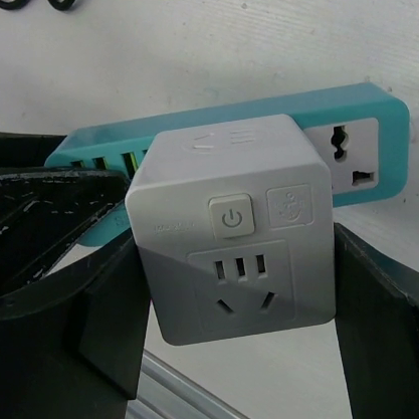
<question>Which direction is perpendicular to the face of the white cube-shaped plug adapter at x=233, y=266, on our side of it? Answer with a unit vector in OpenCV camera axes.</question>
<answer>[-0.06, 0.36, -0.93]</answer>
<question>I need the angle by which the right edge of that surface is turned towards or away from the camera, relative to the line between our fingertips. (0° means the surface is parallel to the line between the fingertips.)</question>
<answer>away by 2°</answer>
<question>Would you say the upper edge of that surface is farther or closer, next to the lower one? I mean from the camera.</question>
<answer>closer</answer>
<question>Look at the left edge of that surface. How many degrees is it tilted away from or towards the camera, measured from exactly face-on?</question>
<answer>0°</answer>
